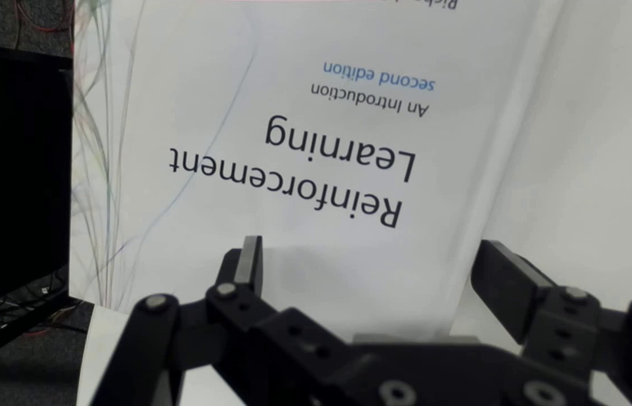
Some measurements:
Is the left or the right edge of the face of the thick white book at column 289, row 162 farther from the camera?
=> left
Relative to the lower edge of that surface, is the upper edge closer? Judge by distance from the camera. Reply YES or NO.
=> YES
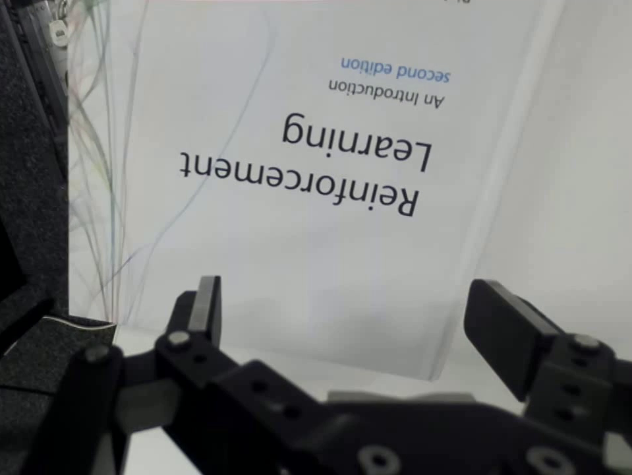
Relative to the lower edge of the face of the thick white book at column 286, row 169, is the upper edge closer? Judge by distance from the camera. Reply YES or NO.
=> YES
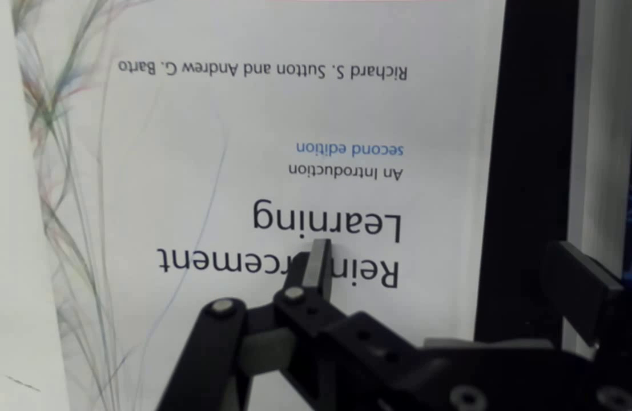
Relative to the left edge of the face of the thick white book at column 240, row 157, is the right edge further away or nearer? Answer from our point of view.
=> nearer
